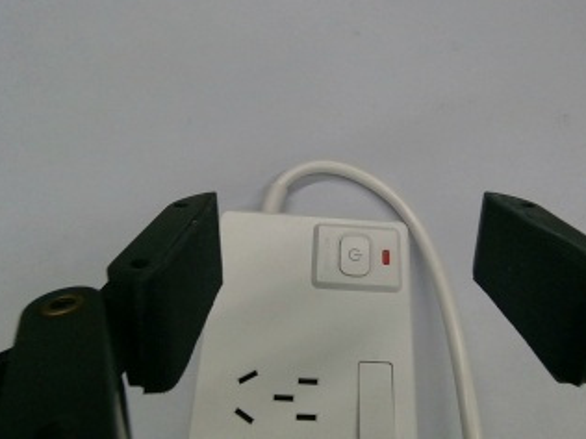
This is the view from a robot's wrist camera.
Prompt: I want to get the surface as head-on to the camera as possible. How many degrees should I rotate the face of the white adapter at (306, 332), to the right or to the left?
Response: turn it 1 deg left

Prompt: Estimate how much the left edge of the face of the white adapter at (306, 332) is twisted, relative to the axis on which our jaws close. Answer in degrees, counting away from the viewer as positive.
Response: -3

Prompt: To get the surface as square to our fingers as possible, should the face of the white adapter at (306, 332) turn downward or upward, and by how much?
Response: turn it 40 deg down

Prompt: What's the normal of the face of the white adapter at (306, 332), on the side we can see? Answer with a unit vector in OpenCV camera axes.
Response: x=-0.01, y=-0.38, z=-0.93

